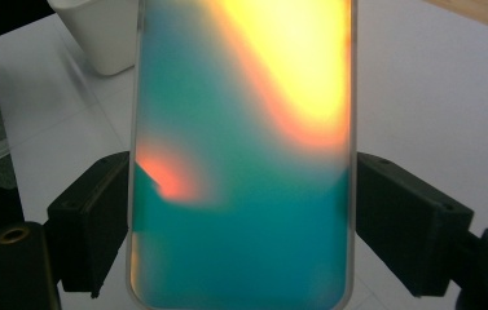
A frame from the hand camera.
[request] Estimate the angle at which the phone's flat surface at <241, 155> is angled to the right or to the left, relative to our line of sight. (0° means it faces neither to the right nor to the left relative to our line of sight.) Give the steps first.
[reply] Normal (right, down, forward): [0.11, -0.03, -0.99]
Result: to the right by 6°
